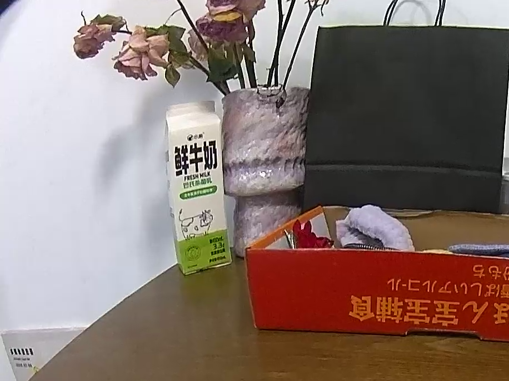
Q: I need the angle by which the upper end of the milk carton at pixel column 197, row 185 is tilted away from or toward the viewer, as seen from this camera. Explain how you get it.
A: Ends: upper column 194, row 102; lower column 206, row 269
Axis, lower to upper (right, down, forward): x=-0.10, y=-0.99, z=-0.07
Result: toward by 2 deg
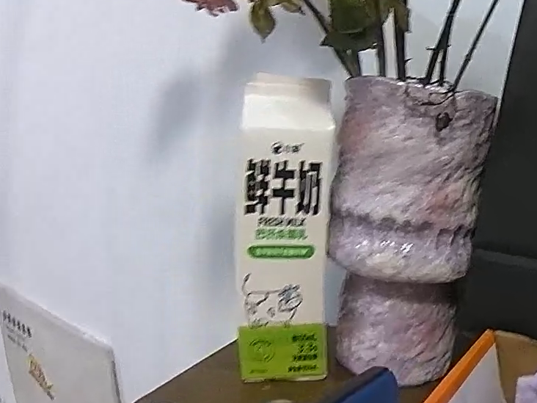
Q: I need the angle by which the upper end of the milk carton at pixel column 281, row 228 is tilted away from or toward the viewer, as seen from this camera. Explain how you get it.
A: Ends: upper column 291, row 75; lower column 287, row 380
Axis, lower to upper (right, down, forward): x=0.02, y=-0.99, z=-0.15
Result: toward by 12 deg
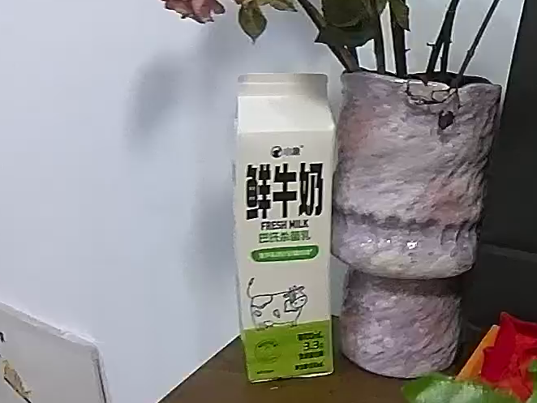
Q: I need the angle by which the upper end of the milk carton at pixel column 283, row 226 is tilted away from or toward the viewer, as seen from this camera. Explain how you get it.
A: Ends: upper column 290, row 73; lower column 288, row 379
Axis, lower to upper (right, down, forward): x=0.00, y=-0.98, z=-0.22
Result: toward by 16 deg
